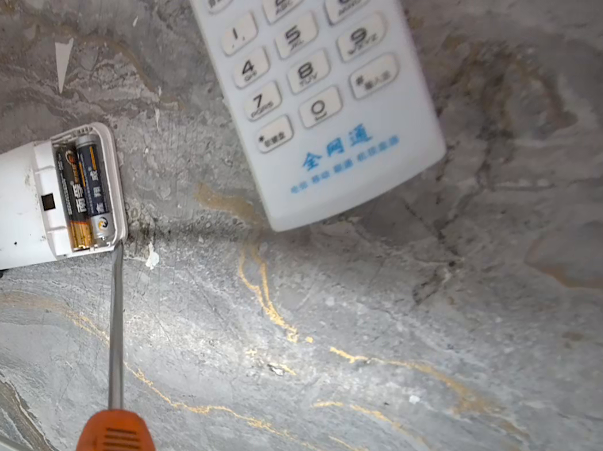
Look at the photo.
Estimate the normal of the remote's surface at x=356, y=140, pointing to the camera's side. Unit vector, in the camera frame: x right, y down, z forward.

x=-0.08, y=0.09, z=-0.99

